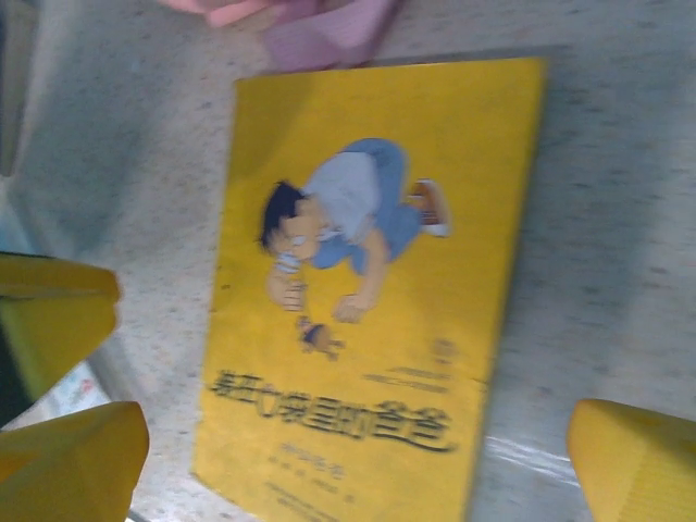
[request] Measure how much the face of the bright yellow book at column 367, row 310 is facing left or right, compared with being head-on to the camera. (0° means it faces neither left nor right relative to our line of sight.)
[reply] 28° left
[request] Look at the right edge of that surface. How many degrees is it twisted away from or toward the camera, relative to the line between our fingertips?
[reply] 29° toward
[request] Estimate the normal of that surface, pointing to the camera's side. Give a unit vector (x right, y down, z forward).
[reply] x=-0.50, y=0.00, z=-0.86
